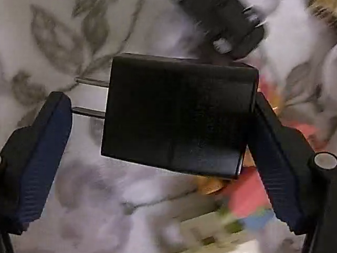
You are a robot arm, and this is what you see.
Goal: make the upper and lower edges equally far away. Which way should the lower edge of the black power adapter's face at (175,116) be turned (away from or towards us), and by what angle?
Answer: turn it towards us by 12°
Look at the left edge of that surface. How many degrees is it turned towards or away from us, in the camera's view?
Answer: away from us by 5°
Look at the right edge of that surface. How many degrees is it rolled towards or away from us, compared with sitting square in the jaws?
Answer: towards us by 9°
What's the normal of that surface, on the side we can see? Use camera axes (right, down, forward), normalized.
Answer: [-0.10, 0.23, -0.97]
